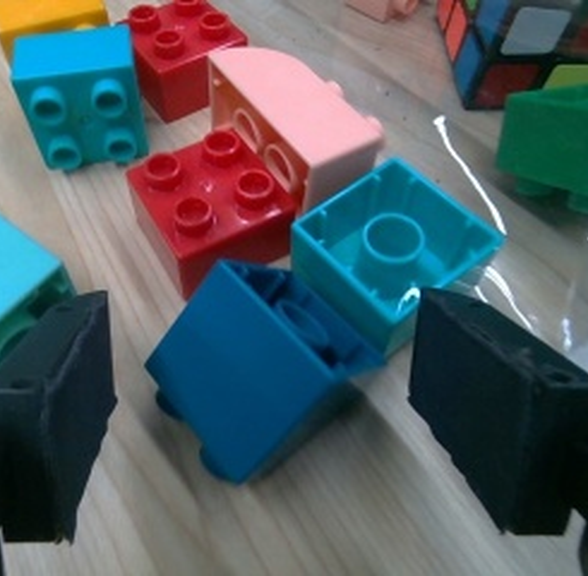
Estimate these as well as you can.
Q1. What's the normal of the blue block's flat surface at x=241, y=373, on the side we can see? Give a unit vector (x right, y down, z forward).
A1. [-0.45, -0.06, -0.89]

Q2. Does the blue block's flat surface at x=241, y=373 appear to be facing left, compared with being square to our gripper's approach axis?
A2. Yep.

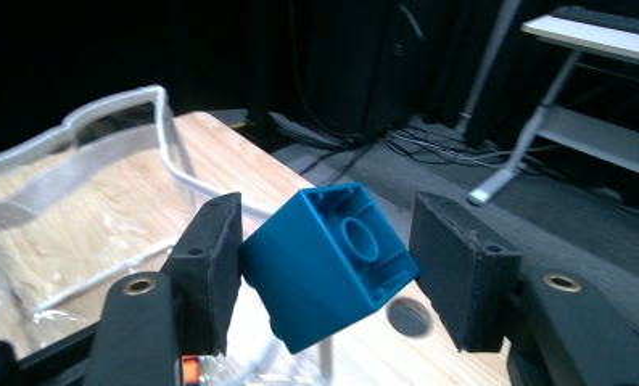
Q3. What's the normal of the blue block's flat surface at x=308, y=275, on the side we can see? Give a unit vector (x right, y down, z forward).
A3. [-0.53, 0.11, -0.84]

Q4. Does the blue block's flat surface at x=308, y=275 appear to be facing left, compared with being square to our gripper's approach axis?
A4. Yep.

